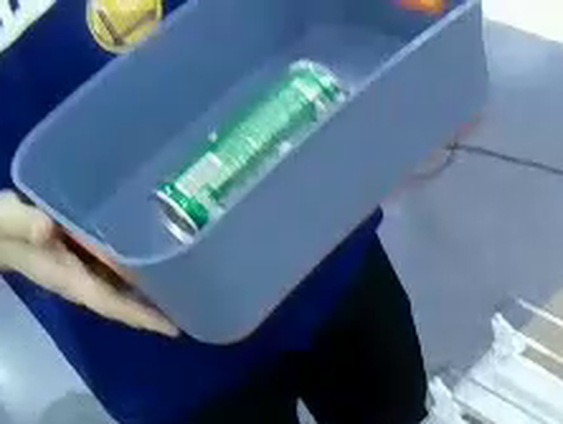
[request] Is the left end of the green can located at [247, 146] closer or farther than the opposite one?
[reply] Closer
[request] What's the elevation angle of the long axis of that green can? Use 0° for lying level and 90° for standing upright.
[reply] 4°
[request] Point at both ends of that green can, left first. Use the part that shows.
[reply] [164, 223] and [332, 73]
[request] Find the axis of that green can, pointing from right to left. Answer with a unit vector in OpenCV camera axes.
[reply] (-0.70, 0.67, -0.23)
